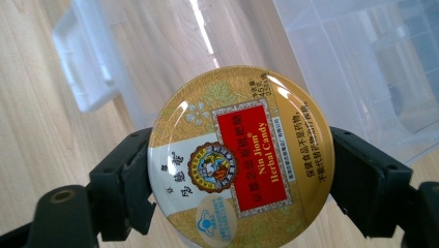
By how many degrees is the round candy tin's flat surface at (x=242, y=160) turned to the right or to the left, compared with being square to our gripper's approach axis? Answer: right by 2 degrees
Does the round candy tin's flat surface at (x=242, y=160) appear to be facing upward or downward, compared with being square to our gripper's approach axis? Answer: up
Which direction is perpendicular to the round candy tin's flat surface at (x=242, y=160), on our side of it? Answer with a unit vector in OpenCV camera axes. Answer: (0.04, -0.02, -1.00)
